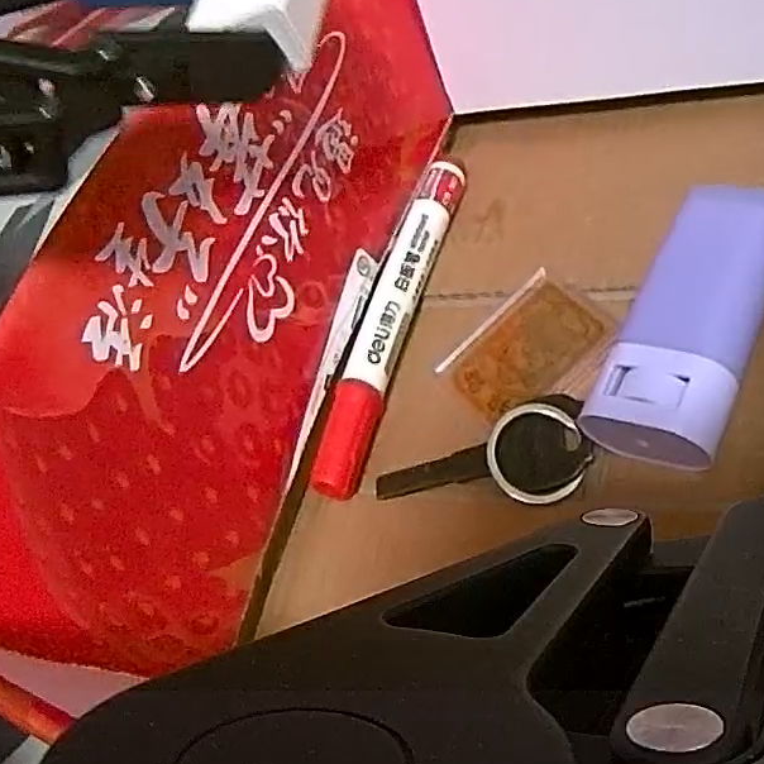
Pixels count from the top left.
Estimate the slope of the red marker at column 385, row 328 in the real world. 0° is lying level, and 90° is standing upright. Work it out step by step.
Ends: upper column 452, row 162; lower column 329, row 499
Axis, lower to upper (right, down, forward): x=0.31, y=-0.83, z=0.46
Up: x=-0.51, y=-0.57, z=-0.64
Result: 1 deg

